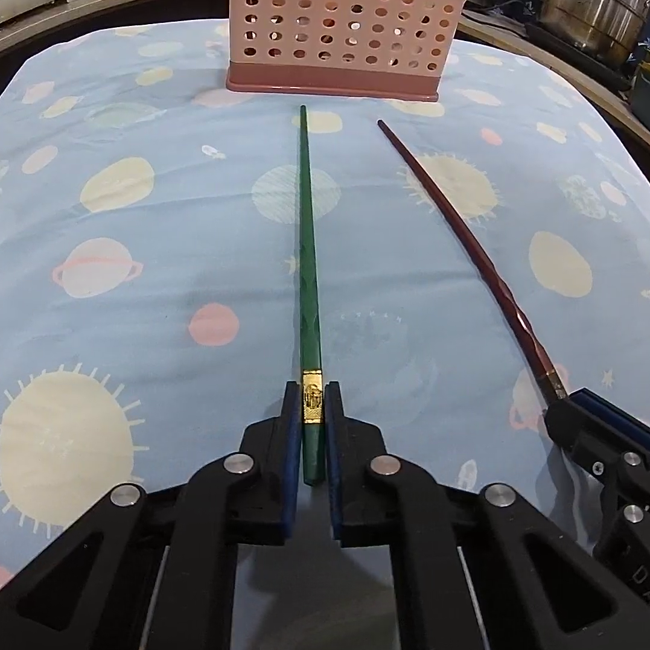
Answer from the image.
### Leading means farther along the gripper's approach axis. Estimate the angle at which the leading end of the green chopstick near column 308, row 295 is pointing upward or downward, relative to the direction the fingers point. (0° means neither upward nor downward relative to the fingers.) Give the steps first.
Ends: upper column 302, row 105; lower column 315, row 485
Axis, lower to upper (right, down, forward): [-0.05, -0.85, 0.52]
Fingers: [-0.04, -0.34, 0.94]
Result: upward by 39 deg

